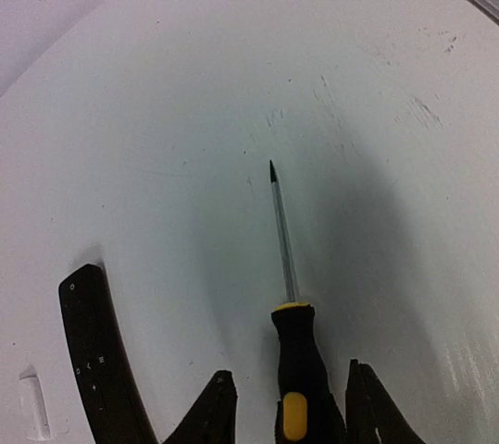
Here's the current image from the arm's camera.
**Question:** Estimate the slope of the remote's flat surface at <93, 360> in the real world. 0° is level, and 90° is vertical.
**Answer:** 1 deg.

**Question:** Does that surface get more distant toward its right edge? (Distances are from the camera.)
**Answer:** No.

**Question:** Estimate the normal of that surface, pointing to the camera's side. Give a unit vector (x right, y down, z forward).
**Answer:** (-0.39, -0.31, -0.87)

